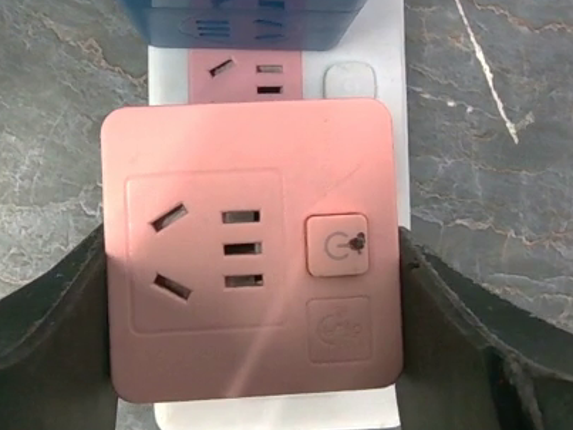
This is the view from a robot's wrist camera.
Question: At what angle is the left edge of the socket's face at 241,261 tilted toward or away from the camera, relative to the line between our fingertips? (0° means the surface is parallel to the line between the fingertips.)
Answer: 3 deg toward

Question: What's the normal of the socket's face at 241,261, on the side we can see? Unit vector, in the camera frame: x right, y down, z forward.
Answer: (0.08, 0.04, -1.00)

